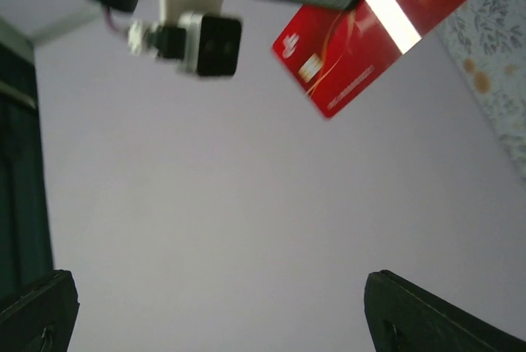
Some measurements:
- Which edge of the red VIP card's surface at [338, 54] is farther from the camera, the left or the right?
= The left edge.
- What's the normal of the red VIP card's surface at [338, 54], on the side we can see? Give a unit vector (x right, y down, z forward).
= [-0.61, 0.26, -0.75]
